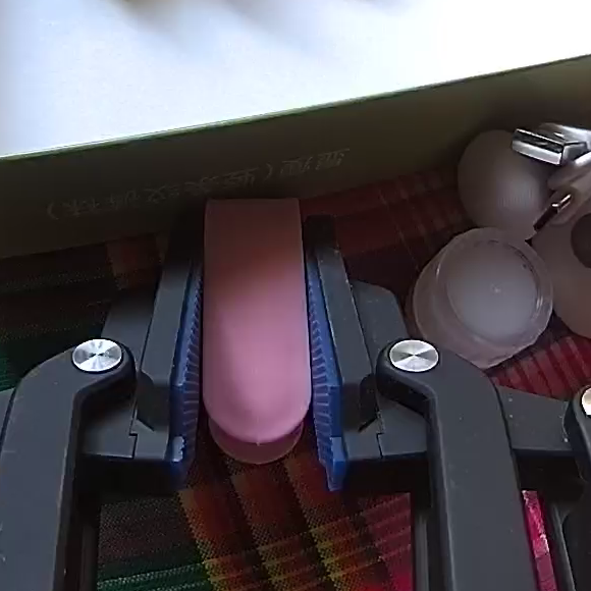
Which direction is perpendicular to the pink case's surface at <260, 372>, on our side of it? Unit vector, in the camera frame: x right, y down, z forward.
[0.19, -0.23, -0.95]

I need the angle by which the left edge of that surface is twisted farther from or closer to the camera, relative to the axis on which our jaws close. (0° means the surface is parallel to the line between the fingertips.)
7° closer

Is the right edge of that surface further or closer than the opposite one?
Further

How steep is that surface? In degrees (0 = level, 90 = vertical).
7°

